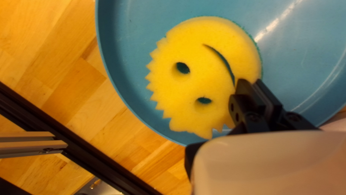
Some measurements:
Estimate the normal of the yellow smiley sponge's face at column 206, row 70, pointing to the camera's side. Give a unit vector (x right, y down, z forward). (-0.26, 0.40, -0.88)
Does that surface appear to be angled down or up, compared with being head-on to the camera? Down
